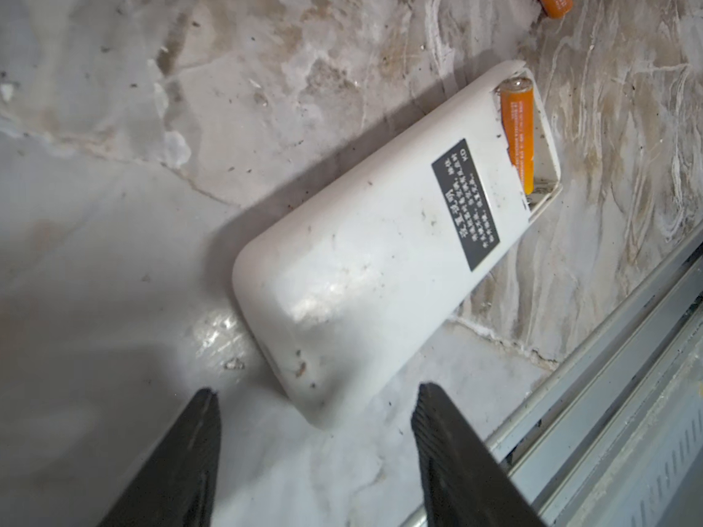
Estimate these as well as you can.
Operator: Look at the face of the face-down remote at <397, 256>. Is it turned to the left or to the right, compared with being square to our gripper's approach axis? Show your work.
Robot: Normal (right, down, forward): (0.57, 0.15, -0.81)
Fingers: (-0.08, -0.61, 0.79)
Result: Right.
